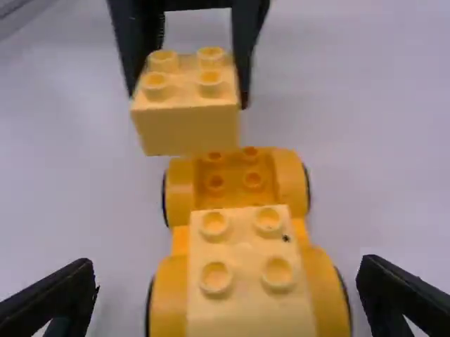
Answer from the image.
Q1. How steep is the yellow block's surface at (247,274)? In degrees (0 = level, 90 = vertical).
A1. 5 degrees

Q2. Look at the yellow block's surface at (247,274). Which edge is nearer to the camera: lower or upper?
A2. the lower edge

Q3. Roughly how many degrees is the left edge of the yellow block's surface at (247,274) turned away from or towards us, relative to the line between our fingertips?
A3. 2 degrees away from us

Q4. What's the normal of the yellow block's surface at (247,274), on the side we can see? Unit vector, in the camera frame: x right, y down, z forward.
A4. [-0.06, -0.73, -0.68]

